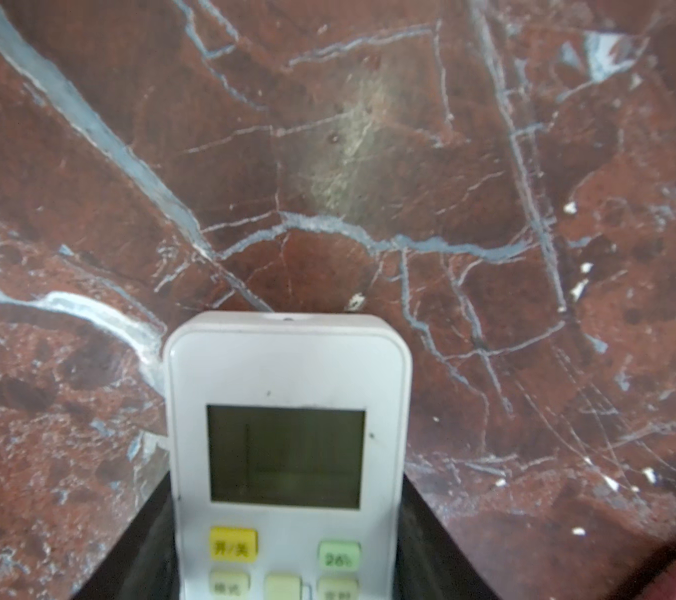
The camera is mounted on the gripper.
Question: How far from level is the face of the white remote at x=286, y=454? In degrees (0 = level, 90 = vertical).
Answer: 2°

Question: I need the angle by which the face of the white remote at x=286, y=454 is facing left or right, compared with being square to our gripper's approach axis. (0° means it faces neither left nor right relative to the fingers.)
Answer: left by 3°

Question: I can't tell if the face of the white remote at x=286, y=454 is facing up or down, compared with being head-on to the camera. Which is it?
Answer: down

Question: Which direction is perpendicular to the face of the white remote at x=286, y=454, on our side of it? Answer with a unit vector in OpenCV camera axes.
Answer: x=0.11, y=0.18, z=-0.98

